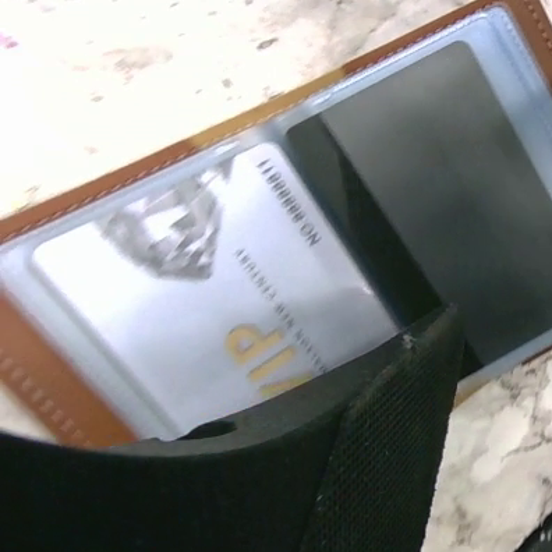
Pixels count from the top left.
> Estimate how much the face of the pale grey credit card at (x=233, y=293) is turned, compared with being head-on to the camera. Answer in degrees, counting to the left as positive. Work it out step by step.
Normal (right, down, forward): [0.09, 0.06, -0.99]
Result: -2
